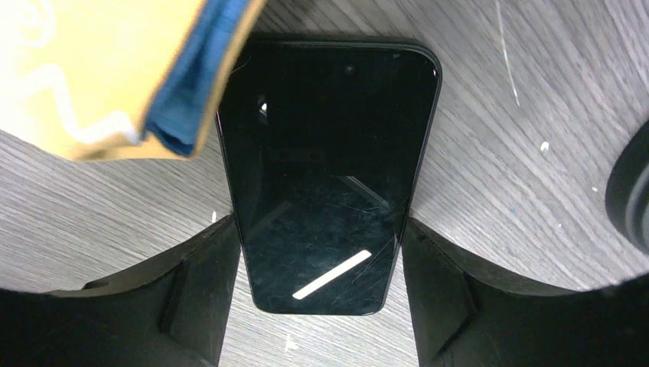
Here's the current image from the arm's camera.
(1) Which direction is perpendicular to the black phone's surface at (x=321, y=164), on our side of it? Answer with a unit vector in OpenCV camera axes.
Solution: x=0.00, y=0.59, z=-0.81
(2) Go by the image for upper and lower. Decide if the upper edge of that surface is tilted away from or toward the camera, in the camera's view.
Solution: toward
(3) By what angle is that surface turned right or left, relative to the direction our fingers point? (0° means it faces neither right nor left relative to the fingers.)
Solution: 0 degrees
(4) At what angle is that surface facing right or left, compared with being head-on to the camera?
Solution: 0 degrees
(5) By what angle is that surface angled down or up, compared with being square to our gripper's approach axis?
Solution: 13 degrees up
